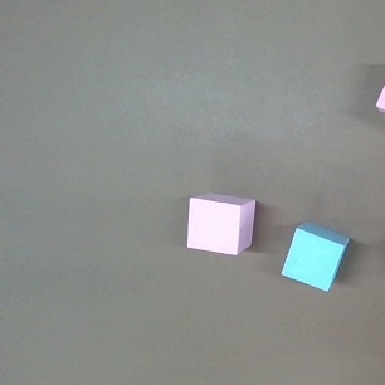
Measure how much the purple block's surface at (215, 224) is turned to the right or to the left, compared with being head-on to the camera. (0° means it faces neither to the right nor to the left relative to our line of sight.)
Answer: 20° to the left
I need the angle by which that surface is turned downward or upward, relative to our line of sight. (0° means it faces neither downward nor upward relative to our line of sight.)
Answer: 9° downward
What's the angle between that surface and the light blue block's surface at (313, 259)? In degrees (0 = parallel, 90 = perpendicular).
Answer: 1°
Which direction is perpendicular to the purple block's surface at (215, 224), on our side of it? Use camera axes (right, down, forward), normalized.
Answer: [-0.37, 0.09, -0.92]
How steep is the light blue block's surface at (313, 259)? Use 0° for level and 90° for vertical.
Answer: 0°
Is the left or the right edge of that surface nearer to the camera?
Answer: the right edge
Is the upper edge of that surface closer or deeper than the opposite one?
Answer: closer
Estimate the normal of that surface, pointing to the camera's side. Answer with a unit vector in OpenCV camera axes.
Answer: [-0.39, 0.08, -0.92]
